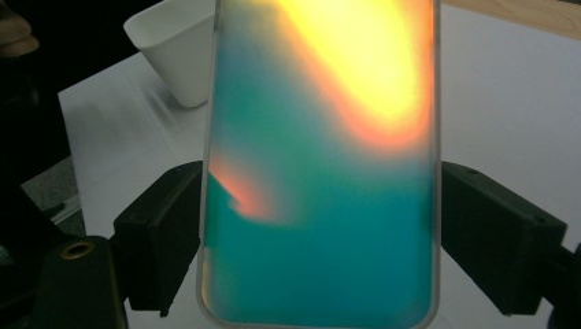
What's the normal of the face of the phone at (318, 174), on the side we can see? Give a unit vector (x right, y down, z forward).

x=0.02, y=-0.08, z=-1.00

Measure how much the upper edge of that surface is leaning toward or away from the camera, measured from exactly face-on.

away by 2 degrees

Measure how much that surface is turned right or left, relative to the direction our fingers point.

right by 1 degree

